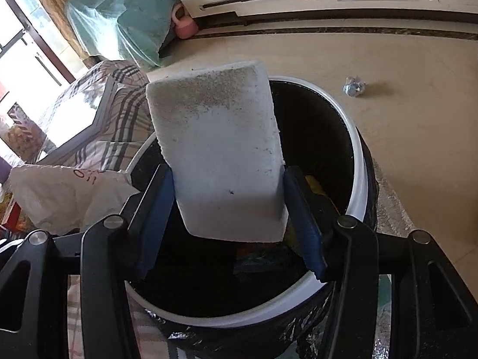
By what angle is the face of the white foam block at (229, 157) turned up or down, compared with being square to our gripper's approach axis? 0 degrees
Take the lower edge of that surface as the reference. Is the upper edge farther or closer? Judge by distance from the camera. closer
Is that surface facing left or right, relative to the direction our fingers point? left
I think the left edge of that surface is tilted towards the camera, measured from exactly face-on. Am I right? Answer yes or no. no
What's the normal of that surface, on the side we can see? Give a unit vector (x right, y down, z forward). [-0.27, 0.50, -0.82]
